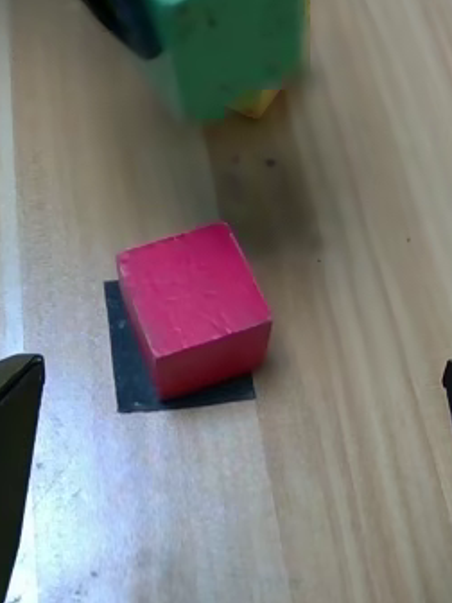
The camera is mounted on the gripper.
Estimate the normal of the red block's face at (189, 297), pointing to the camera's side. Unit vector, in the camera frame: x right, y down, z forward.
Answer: (0.07, -0.45, -0.89)
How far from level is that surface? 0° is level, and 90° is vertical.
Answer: 2 deg.
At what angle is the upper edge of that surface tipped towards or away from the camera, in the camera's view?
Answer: 27 deg away.
